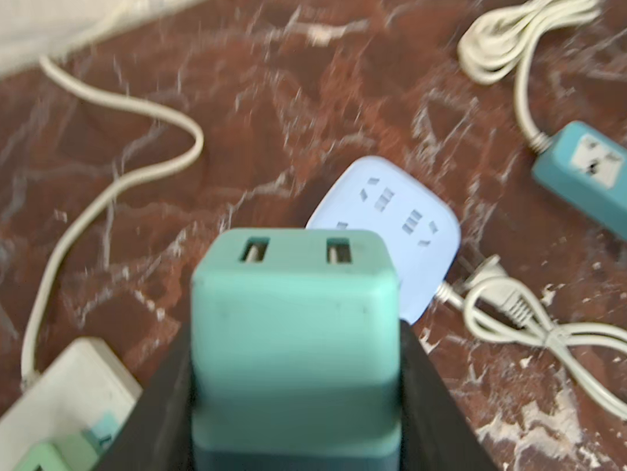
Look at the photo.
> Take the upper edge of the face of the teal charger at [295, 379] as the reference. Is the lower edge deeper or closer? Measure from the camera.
deeper
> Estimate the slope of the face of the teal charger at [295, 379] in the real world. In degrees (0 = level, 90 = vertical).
33 deg
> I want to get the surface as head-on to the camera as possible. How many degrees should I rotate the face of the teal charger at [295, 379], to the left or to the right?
turn it 4 deg right
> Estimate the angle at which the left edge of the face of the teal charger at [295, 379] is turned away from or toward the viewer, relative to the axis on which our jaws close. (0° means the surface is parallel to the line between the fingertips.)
3 deg away
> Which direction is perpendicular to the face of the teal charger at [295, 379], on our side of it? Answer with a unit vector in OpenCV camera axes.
[-0.02, 0.32, -0.95]
